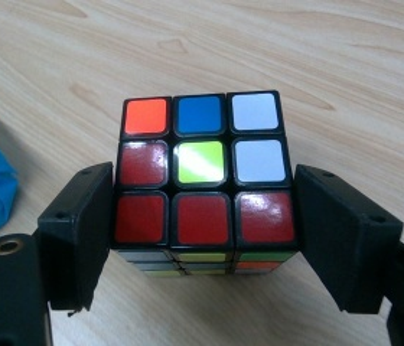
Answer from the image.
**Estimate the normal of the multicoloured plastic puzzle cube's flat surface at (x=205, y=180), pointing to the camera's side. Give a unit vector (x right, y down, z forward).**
x=0.01, y=-0.38, z=-0.92

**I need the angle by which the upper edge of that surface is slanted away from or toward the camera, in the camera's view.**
21 deg away

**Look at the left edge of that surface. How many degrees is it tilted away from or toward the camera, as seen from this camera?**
1 deg toward

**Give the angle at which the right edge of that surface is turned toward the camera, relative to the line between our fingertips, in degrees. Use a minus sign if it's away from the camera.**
5

